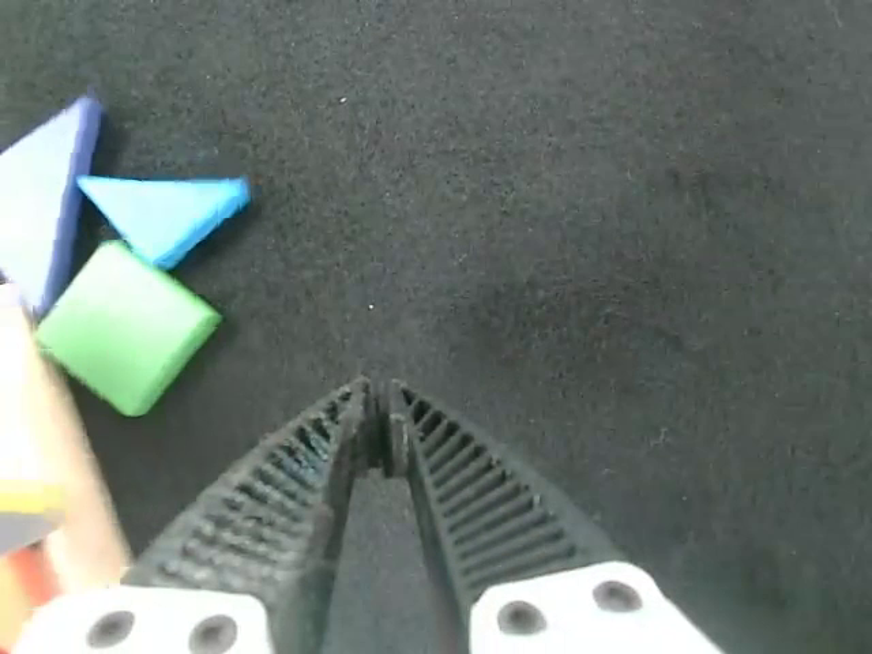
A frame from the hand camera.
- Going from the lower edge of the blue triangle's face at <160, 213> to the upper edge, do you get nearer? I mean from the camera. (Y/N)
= N
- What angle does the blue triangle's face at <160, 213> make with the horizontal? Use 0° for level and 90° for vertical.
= 3 degrees.
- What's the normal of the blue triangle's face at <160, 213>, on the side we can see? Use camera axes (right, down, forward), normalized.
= x=-0.02, y=-0.14, z=-0.99
